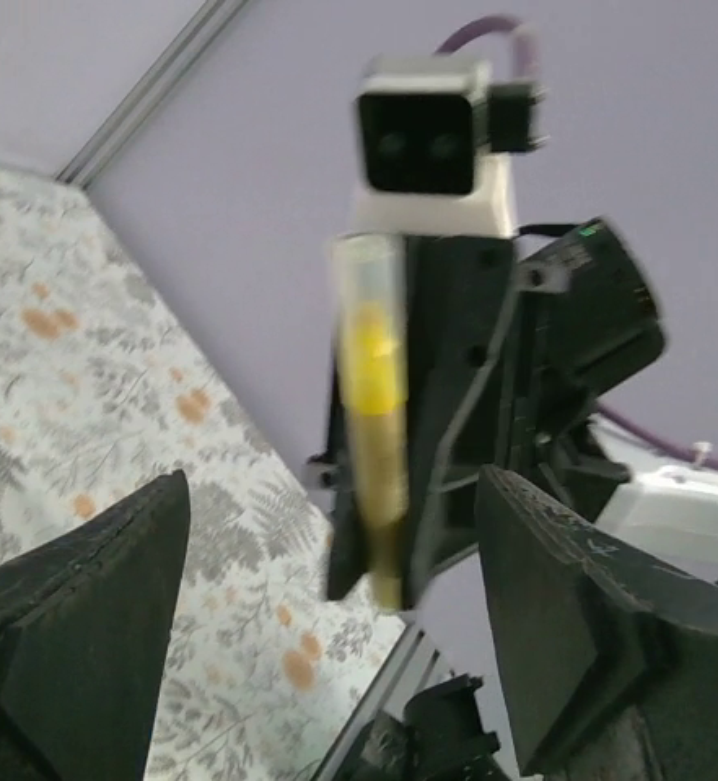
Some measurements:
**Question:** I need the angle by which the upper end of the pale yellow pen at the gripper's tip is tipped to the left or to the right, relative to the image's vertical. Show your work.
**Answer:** Ends: upper (366, 234); lower (387, 609)
Result: left by 3°

